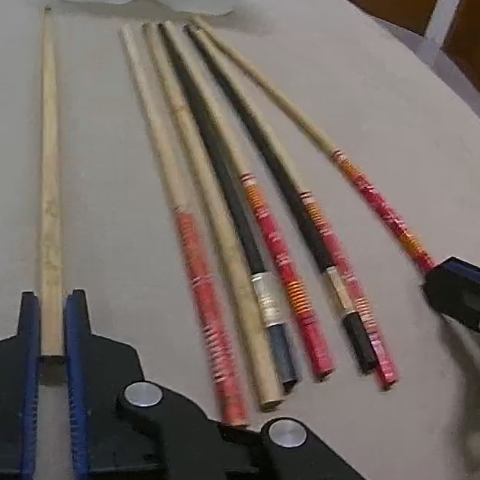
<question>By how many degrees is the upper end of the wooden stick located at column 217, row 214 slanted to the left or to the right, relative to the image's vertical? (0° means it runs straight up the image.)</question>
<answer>To the left by 19°.</answer>
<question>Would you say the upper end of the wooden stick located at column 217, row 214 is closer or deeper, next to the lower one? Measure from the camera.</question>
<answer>Deeper.</answer>
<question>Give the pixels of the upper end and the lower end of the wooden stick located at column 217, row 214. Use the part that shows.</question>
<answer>column 143, row 25 and column 271, row 407</answer>
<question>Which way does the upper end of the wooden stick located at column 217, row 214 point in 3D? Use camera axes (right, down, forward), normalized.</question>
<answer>(-0.28, -0.77, 0.57)</answer>
